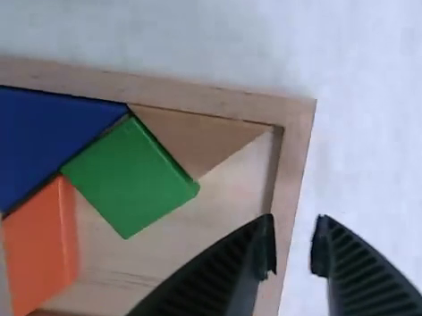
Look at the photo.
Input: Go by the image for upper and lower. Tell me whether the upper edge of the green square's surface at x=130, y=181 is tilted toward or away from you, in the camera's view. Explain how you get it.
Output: Normal (right, down, forward): x=-0.18, y=0.34, z=-0.93
Result: toward me
